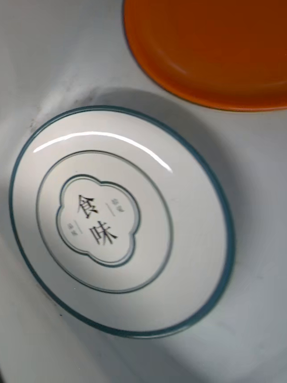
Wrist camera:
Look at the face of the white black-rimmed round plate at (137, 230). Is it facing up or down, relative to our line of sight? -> down
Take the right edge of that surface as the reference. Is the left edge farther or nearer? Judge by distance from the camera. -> farther
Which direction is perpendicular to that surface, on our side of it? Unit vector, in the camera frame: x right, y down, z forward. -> [-0.27, 0.11, -0.96]
